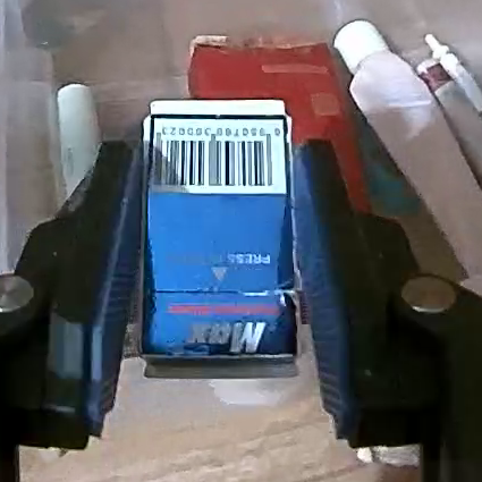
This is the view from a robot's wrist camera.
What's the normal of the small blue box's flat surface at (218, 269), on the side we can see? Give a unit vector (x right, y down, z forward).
(0.03, 0.04, -1.00)

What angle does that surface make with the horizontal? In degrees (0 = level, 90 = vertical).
32 deg

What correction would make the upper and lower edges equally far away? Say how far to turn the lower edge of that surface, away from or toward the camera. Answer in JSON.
{"turn": "toward", "degrees": 4}

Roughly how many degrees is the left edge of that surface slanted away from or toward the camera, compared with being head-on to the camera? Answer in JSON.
{"direction": "none", "degrees": 0}

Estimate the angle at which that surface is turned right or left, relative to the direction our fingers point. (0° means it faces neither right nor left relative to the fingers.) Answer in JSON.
{"direction": "left", "degrees": 1}

